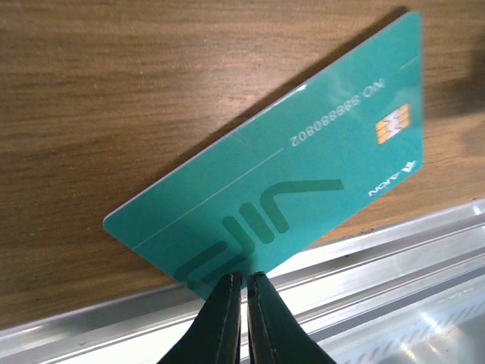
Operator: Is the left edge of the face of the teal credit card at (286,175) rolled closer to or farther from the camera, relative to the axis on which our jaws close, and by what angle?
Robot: closer to the camera by 20 degrees
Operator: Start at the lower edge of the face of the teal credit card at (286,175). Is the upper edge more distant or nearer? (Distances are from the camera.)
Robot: nearer
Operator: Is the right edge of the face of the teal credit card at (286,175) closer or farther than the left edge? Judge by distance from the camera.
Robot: farther
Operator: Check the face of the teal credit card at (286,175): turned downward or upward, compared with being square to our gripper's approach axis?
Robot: downward
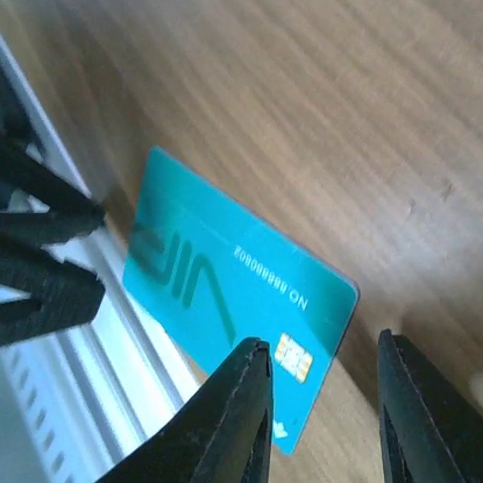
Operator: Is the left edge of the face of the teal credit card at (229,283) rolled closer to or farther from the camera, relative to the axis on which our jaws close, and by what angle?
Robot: farther from the camera by 36 degrees
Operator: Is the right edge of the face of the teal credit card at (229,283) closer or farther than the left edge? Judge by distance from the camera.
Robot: closer
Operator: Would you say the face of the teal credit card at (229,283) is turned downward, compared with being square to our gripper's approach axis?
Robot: no
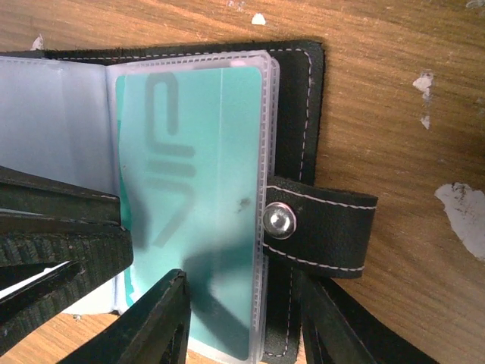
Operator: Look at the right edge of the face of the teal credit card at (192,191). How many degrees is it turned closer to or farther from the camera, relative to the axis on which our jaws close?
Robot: closer to the camera by 24 degrees
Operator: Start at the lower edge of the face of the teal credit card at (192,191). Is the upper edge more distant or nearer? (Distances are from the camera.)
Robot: nearer
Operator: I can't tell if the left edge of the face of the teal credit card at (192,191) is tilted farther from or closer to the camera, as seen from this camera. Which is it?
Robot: farther from the camera
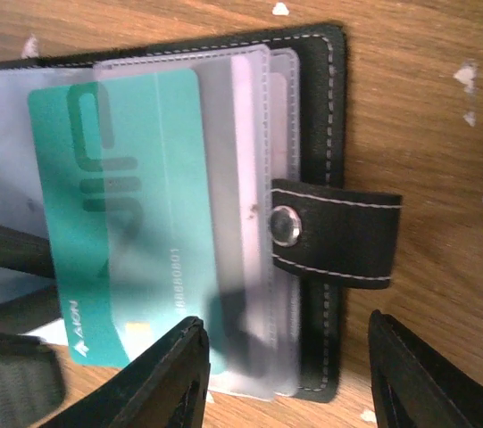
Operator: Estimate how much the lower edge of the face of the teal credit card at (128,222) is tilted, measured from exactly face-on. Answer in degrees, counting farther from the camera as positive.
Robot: 13
